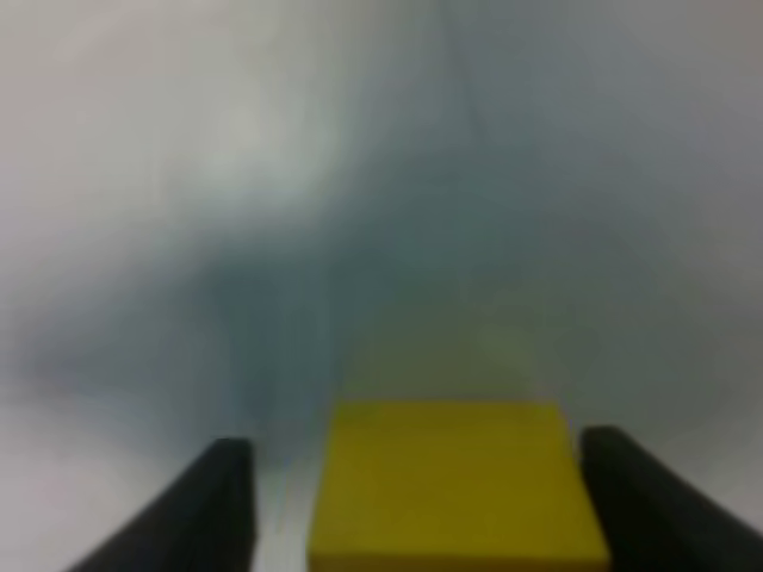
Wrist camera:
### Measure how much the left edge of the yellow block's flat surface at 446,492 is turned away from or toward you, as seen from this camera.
Toward by 4°.

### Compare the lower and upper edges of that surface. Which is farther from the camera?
Upper.

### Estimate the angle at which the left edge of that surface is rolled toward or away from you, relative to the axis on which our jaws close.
Away by 1°.

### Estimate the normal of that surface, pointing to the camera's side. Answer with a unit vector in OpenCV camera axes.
x=0.00, y=-0.93, z=-0.36

